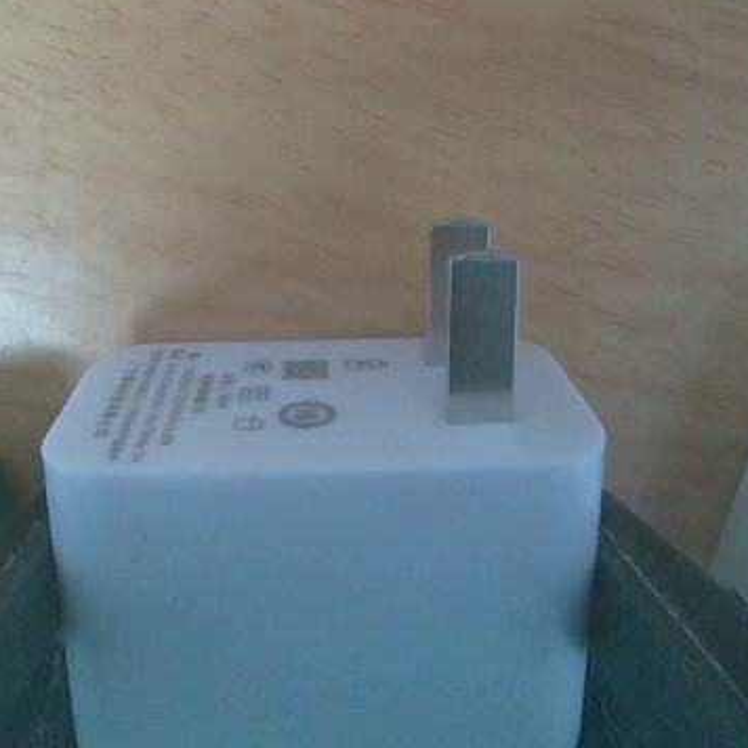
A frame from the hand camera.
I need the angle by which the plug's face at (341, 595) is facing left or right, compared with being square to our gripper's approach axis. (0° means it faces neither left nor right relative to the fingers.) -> right by 2°
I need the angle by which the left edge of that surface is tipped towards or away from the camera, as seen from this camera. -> towards by 2°
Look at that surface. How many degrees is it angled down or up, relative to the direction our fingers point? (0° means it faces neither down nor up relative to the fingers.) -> up by 13°
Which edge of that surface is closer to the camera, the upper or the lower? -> upper
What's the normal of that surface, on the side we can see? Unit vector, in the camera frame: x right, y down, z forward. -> [0.07, 0.38, -0.92]
